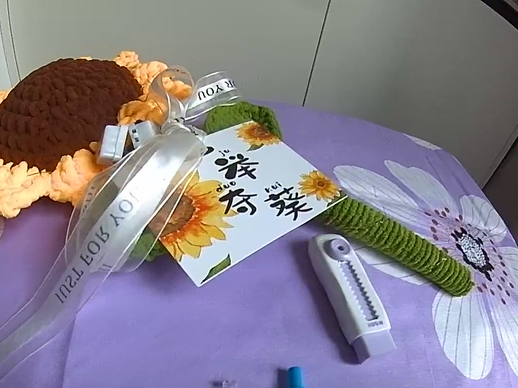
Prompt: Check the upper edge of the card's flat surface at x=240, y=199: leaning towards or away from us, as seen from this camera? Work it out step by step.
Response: Normal (right, down, forward): x=0.19, y=-0.68, z=-0.71
Result: Away

